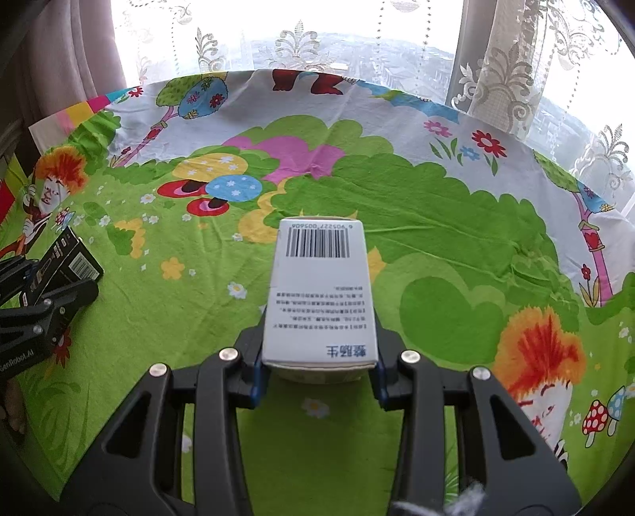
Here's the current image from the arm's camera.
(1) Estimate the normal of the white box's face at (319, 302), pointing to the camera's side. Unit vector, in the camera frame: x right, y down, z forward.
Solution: (-0.01, -0.56, -0.83)
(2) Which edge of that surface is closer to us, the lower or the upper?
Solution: lower
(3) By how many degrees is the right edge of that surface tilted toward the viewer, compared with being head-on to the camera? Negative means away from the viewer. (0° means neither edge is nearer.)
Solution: 0
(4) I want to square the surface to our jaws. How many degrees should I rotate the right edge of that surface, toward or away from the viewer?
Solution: turn it away from the viewer by 1 degree
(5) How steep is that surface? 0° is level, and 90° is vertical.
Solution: 2 degrees
